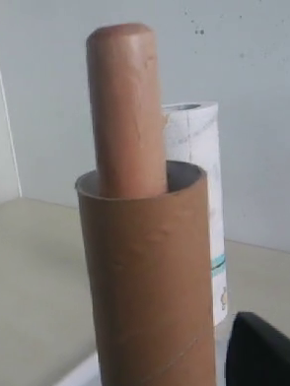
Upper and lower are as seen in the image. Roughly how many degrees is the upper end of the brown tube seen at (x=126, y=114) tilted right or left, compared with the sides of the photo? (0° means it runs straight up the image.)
4 deg left
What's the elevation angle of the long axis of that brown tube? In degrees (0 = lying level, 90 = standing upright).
88 deg
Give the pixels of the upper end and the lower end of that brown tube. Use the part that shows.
(x=119, y=24) and (x=133, y=198)
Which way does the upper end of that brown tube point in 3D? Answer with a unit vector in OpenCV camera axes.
(-0.07, -0.96, -0.27)
